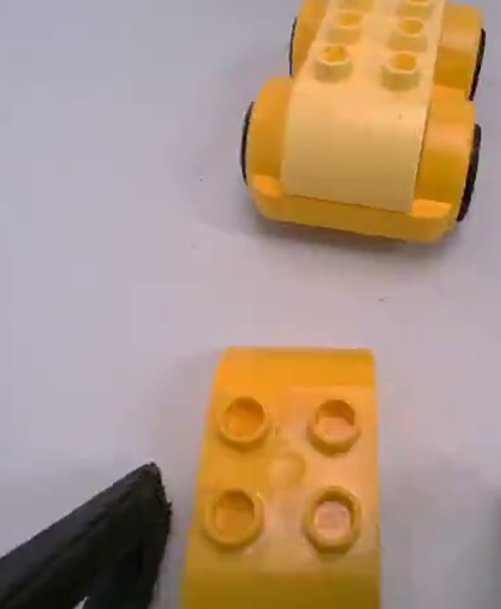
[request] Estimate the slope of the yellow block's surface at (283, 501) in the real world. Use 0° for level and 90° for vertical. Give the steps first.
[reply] Normal (right, down, forward): x=-0.13, y=-0.52, z=-0.84
Up: x=-0.14, y=-0.54, z=-0.83
Result: 1°
